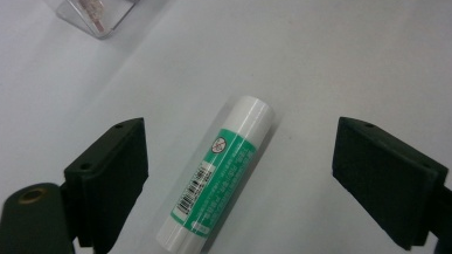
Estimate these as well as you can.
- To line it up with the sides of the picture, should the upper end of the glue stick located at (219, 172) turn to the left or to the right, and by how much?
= Turn it to the left by 30 degrees.
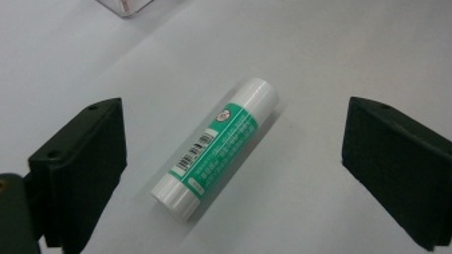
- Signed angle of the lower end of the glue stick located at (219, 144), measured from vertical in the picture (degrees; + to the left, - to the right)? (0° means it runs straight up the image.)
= 39
